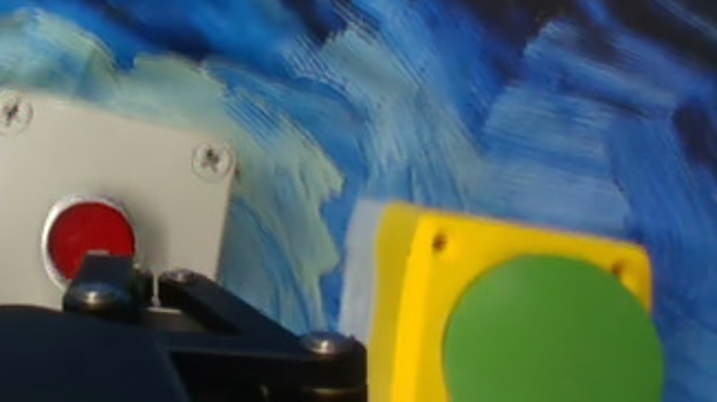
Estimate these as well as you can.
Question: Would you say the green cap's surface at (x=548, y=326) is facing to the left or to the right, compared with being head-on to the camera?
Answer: To the right.

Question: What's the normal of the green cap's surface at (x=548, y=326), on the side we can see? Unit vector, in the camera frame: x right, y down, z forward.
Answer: [0.26, 0.06, -0.96]

